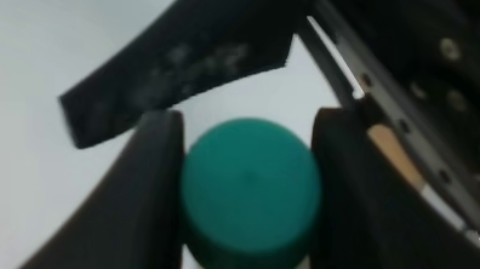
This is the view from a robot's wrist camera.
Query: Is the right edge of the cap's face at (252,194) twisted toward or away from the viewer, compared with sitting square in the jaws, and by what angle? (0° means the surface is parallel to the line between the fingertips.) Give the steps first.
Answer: Normal (right, down, forward): x=0.01, y=-0.55, z=-0.84
Line between the fingertips: x=1.00, y=-0.01, z=0.02
Result: 0 degrees
